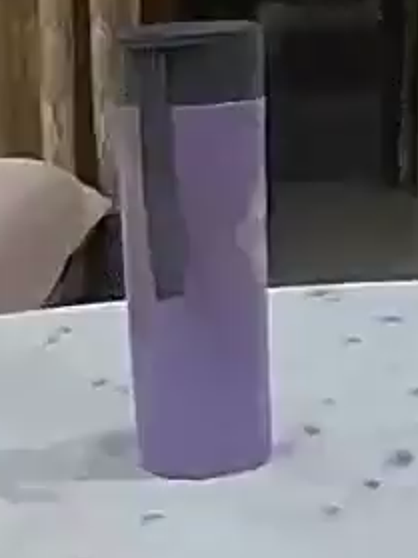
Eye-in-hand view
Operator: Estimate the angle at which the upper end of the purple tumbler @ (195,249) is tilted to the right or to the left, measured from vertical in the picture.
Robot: 2 deg left
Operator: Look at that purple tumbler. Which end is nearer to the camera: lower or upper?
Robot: upper
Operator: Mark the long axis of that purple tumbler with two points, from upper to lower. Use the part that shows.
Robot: (192,22) and (207,477)
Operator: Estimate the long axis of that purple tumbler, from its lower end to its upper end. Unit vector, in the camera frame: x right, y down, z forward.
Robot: (-0.05, -0.96, -0.26)
